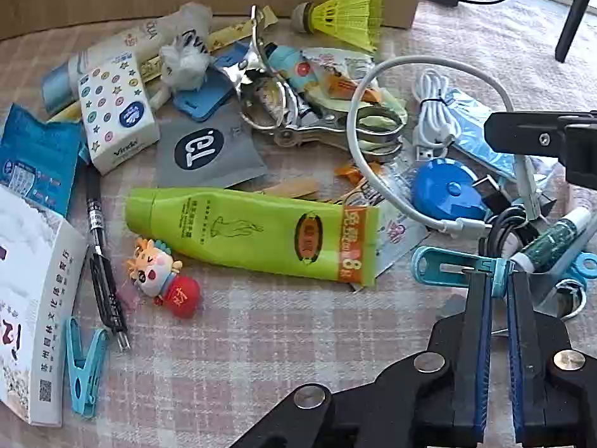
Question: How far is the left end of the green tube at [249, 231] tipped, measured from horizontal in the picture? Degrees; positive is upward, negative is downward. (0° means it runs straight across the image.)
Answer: 11

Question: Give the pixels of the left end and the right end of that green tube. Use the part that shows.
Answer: [126, 203] and [377, 252]

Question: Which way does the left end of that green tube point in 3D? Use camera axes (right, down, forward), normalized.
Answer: x=-0.99, y=-0.15, z=0.02

